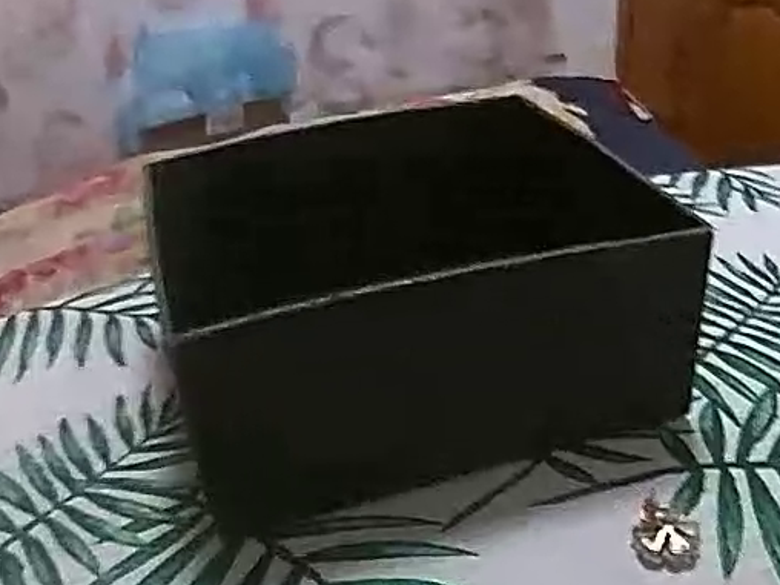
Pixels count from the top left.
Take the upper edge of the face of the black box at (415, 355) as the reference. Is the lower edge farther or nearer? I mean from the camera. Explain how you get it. Normal (right, down, forward): [0.28, 0.44, -0.86]
Result: farther
